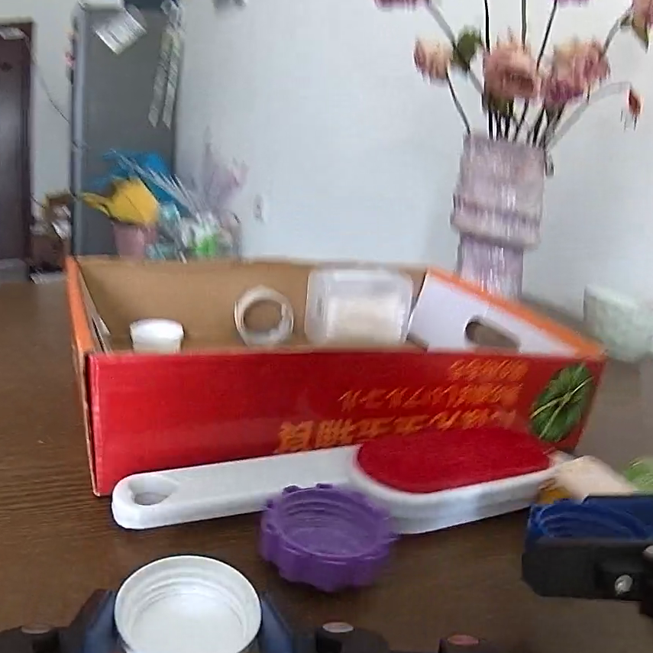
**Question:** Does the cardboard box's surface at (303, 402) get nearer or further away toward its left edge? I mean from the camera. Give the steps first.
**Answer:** Normal (right, down, forward): [0.43, 0.31, -0.85]
Result: Nearer.

